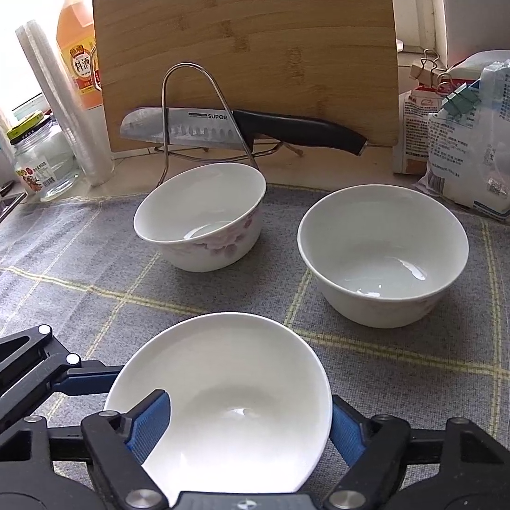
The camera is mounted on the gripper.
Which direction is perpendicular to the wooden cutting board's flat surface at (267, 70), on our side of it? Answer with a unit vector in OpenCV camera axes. x=-0.40, y=0.40, z=-0.82
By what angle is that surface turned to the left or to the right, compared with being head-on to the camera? 22 degrees left
